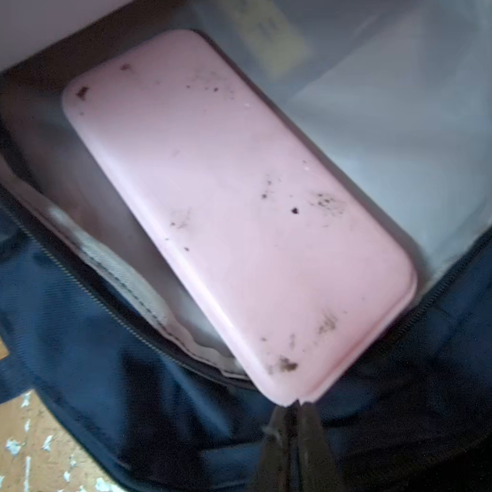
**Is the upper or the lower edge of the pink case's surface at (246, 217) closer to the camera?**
the lower edge

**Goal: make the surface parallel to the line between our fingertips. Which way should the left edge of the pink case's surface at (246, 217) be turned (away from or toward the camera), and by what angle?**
turn it 1 deg away from the camera

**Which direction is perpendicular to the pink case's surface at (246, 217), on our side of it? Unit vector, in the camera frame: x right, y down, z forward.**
[-0.11, -0.29, -0.95]

